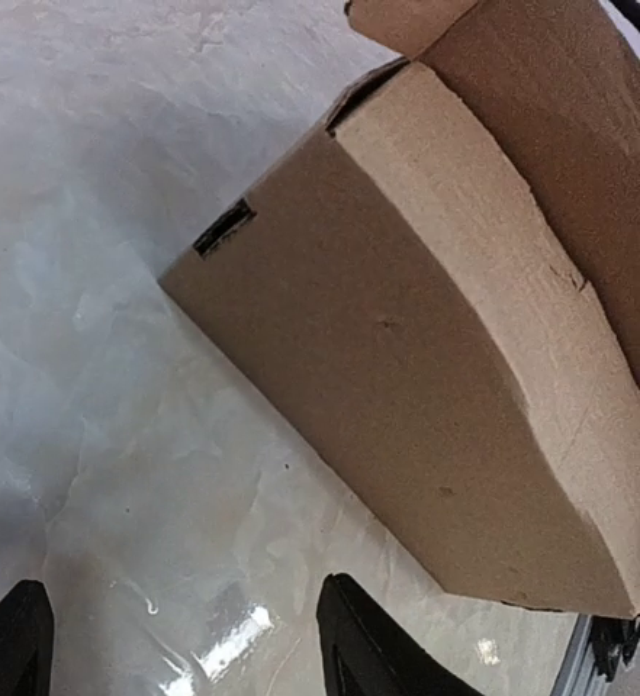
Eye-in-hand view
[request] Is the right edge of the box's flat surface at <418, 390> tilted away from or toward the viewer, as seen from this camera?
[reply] Toward the viewer
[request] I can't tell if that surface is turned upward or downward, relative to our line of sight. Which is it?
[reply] Downward
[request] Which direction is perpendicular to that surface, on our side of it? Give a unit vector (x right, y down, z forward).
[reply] x=-0.51, y=0.65, z=-0.57
